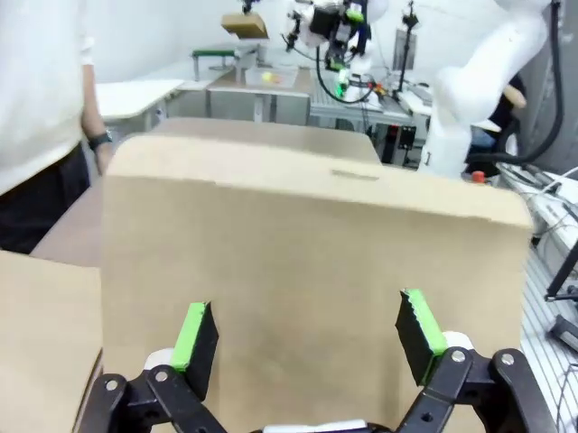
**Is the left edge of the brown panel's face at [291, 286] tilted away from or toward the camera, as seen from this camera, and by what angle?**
toward the camera by 5 deg

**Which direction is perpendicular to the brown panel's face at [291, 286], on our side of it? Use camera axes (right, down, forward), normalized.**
(0.07, 0.07, -1.00)

